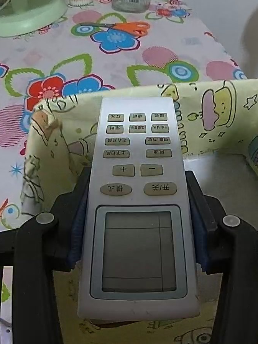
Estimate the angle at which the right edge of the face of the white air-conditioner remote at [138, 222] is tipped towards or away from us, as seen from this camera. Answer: towards us by 1 degree
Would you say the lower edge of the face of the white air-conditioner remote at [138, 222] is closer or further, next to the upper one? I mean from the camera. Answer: closer
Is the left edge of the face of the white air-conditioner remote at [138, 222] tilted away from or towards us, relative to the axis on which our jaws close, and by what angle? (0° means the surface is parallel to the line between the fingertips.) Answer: away from us by 2 degrees
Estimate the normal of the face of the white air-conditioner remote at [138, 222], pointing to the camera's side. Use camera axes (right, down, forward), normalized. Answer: [-0.05, -0.54, -0.84]
